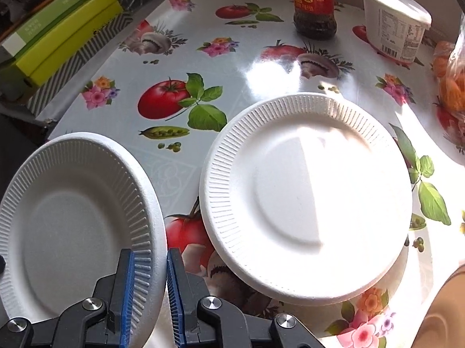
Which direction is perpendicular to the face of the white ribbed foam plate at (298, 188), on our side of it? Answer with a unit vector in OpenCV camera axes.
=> (-0.08, -0.44, -0.89)
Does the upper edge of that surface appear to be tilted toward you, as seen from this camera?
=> no
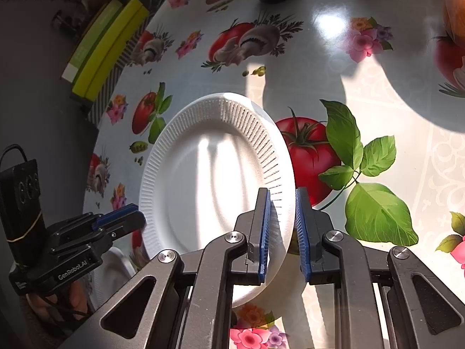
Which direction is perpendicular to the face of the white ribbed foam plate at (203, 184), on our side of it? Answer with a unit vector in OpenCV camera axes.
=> (-0.64, -0.14, -0.76)
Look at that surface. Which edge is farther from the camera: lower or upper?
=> upper
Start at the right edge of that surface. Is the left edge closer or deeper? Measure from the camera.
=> deeper
